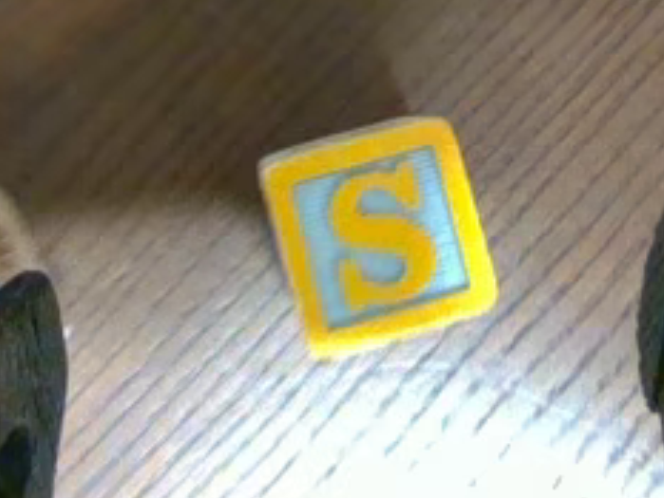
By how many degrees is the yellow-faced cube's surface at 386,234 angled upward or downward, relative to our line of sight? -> Down by 7 deg.
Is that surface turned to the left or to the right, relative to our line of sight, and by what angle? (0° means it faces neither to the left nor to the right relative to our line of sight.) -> Right by 7 deg.
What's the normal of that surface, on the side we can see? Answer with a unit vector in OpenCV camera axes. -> (0.07, 0.14, -0.99)
